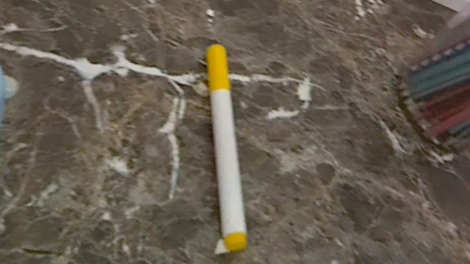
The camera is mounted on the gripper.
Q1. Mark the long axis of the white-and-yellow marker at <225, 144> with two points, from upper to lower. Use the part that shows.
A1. <215, 44> and <236, 251>

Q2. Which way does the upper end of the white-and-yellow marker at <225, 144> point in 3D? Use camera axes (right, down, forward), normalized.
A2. [-0.12, -0.90, 0.43]

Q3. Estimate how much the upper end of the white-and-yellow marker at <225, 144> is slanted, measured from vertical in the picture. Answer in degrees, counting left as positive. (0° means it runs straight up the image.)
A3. 6

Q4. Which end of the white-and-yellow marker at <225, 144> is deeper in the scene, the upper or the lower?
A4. upper

